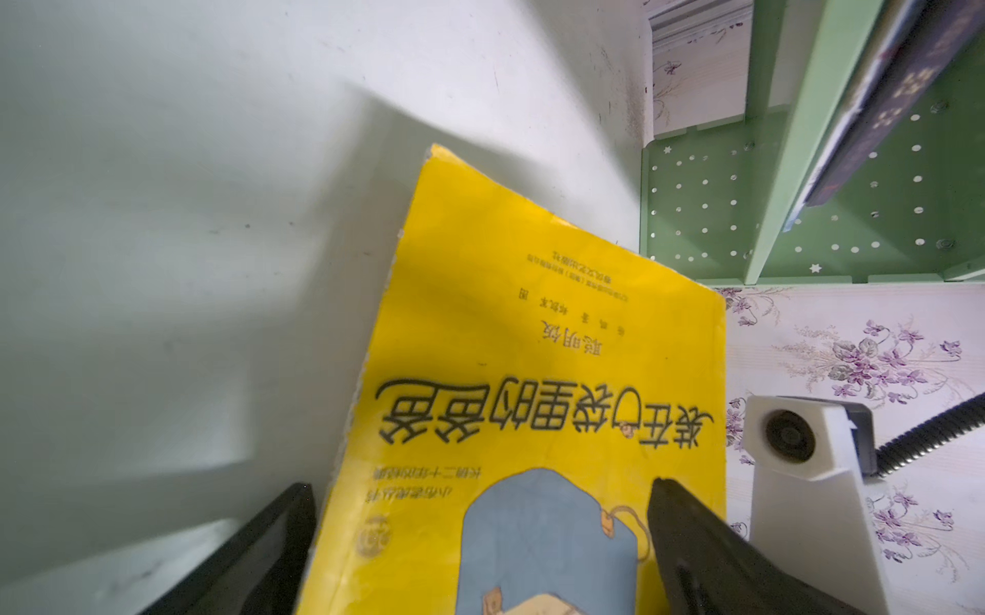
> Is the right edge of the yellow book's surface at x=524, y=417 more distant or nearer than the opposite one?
More distant
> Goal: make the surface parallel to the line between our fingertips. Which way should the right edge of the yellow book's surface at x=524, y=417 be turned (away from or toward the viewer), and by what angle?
Turn it 28° toward the viewer
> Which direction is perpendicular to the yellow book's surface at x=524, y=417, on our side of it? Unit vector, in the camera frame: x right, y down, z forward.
[0.49, -0.15, -0.86]
